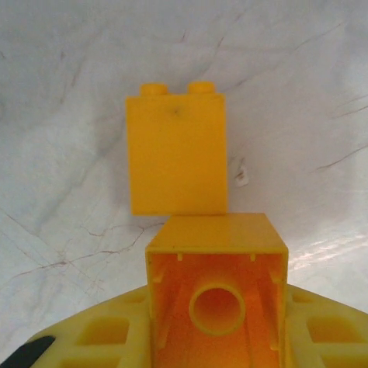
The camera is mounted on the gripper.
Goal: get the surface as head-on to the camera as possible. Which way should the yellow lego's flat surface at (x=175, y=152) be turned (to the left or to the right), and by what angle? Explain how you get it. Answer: Normal (right, down, forward): [-0.11, 0.14, -0.98]
Result: turn it 8 degrees right
